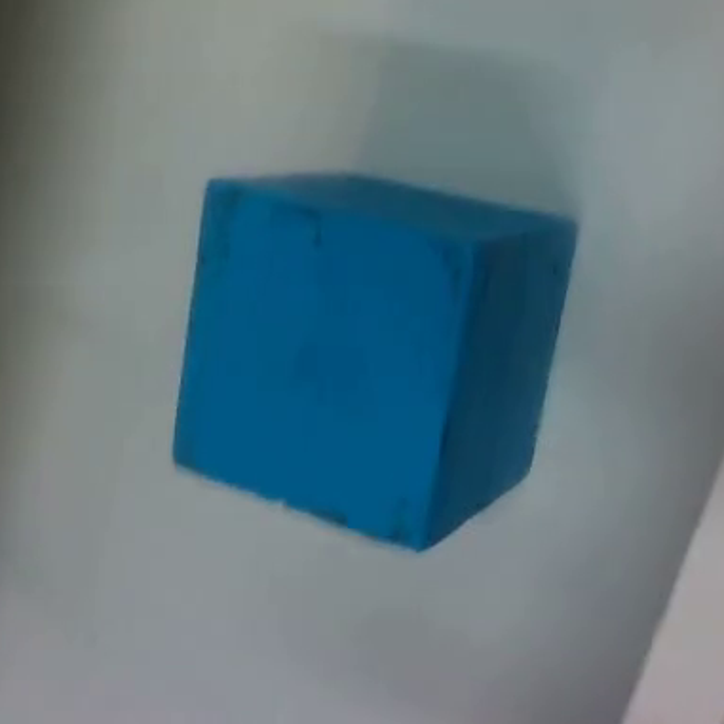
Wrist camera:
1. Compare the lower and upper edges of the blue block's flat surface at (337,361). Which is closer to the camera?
Upper
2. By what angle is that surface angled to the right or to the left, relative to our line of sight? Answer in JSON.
{"direction": "left", "degrees": 28}
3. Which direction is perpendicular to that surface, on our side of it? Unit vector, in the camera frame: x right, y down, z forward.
(-0.44, 0.17, -0.88)
